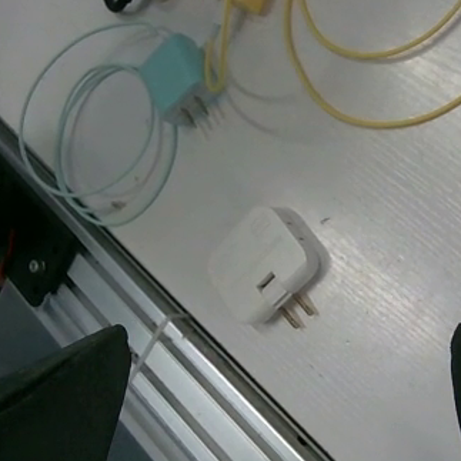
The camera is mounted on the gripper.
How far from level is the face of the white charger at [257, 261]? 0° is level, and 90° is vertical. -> 1°.
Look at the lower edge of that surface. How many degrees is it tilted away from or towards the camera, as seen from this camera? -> 2° towards.
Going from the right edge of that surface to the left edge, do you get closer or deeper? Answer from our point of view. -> Deeper.
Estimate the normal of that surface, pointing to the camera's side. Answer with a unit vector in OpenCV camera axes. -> (-0.59, -0.07, -0.80)
